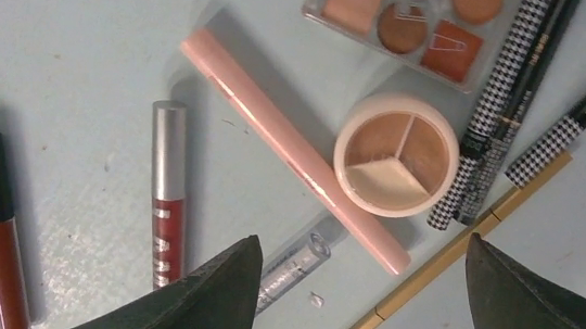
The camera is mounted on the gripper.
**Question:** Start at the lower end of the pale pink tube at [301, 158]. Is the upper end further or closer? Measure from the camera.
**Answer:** Closer

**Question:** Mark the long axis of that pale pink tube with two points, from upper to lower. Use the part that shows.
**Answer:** [191, 34] and [402, 271]

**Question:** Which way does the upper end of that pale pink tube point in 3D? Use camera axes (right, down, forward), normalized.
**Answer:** (-0.66, -0.74, -0.16)

